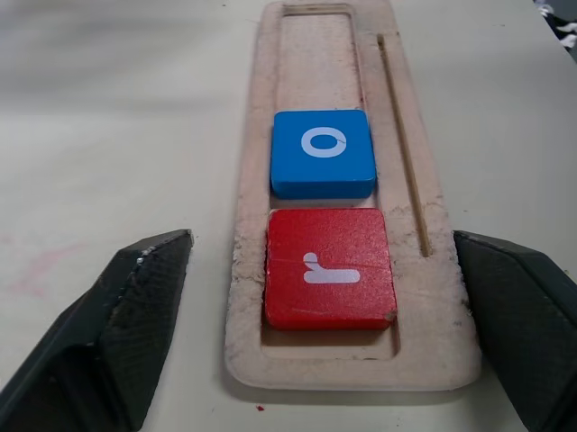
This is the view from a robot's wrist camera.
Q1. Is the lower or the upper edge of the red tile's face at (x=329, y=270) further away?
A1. Upper

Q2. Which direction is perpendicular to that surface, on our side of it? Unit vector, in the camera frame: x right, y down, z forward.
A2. [-0.05, -0.55, -0.84]

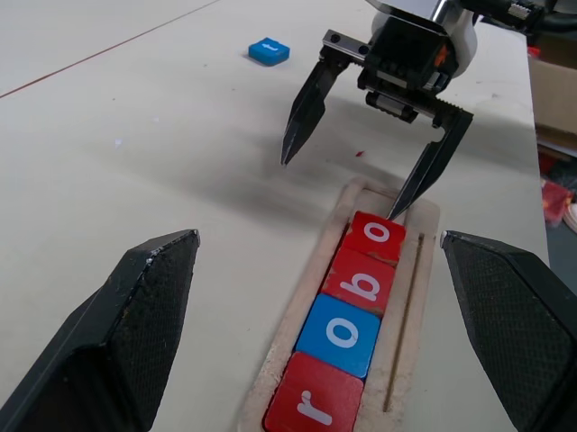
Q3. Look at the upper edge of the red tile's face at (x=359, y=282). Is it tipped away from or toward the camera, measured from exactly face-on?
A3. Away

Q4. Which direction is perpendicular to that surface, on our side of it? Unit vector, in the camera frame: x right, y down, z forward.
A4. [0.10, -0.69, -0.72]

